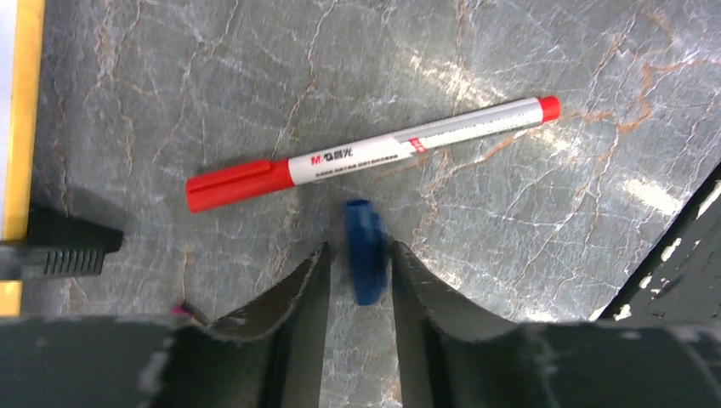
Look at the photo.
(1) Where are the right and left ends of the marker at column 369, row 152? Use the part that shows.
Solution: column 560, row 104 and column 186, row 200
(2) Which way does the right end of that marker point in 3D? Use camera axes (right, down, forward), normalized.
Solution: (0.97, -0.24, -0.05)
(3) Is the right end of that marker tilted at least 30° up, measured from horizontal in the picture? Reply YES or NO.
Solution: NO
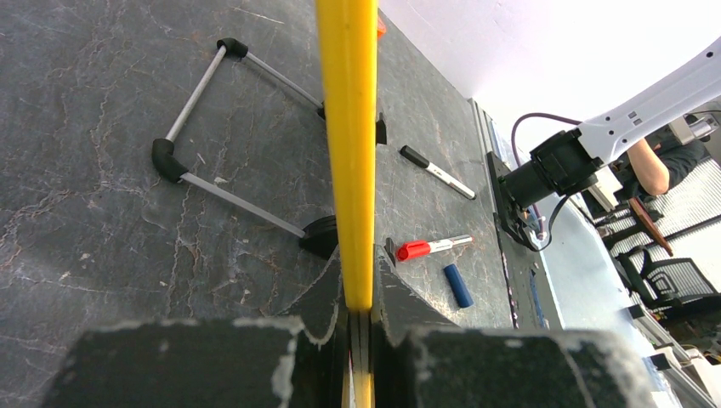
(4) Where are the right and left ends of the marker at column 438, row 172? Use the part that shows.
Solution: column 475, row 197 and column 401, row 148
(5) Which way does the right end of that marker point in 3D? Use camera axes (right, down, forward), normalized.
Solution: (0.74, 0.36, 0.56)
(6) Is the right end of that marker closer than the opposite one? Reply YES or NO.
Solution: NO
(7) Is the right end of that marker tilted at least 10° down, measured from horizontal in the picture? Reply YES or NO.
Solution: YES
